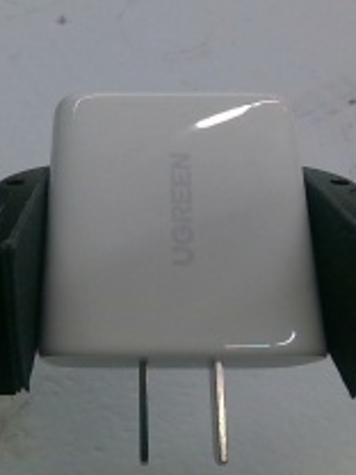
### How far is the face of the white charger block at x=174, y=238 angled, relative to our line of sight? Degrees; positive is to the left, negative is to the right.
-5

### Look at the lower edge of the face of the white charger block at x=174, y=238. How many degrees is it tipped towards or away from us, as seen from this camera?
17° towards.

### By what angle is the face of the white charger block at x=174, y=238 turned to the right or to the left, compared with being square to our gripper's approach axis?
1° left.

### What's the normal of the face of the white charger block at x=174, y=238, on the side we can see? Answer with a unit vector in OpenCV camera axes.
(0.08, -0.29, -0.95)

